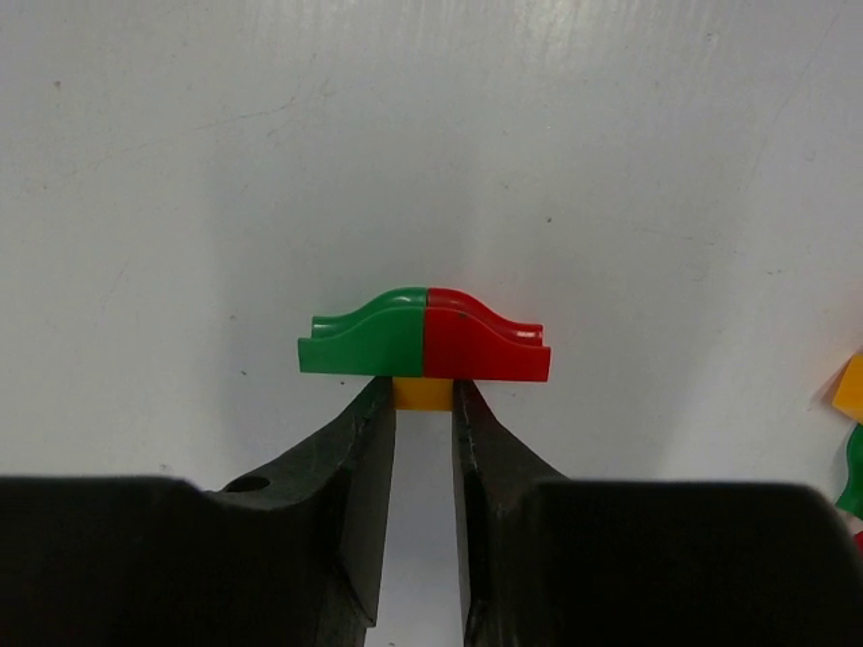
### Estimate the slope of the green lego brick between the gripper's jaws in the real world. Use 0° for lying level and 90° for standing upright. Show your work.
Ends: right x=425, y=286; left x=311, y=334
Axis, left to right (right, down, forward): x=0.90, y=-0.36, z=-0.23
Up: x=-0.05, y=0.39, z=-0.92
Result: 1°.

